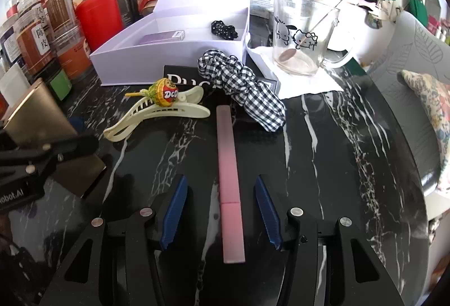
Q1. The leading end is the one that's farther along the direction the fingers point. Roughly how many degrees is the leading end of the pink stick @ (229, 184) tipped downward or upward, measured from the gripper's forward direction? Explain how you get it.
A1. Ends: upper (223, 105); lower (234, 263)
Axis, lower to upper (right, down, forward): (-0.06, -0.85, 0.52)
Fingers: (-0.02, -0.37, 0.93)
Result: Up by 37°.

